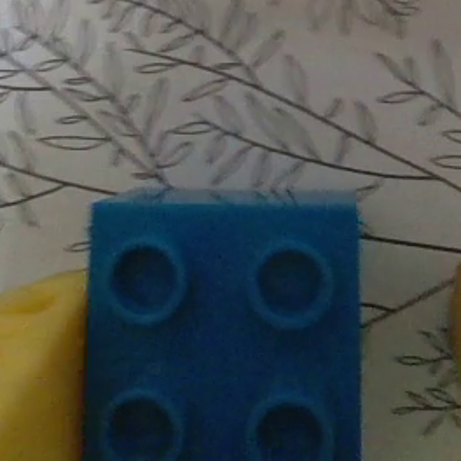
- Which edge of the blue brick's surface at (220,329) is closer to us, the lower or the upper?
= Upper
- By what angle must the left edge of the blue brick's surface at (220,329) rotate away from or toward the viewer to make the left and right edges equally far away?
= Turn it 7° toward the viewer
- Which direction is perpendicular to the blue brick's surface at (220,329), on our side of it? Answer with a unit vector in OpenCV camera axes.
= [-0.11, 0.14, -0.98]
